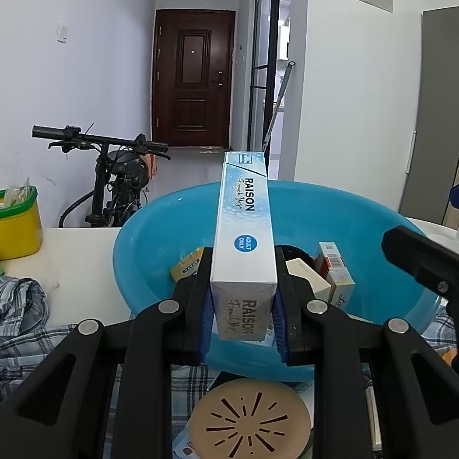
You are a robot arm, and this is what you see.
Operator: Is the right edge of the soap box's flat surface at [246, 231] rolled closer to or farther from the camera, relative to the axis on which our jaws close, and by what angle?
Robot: farther from the camera by 1°
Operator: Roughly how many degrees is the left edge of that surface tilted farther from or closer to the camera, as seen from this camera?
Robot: closer to the camera by 3°
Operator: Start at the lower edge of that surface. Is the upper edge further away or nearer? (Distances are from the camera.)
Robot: further away
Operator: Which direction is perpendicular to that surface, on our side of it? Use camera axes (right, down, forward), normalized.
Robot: [0.00, -0.69, -0.72]
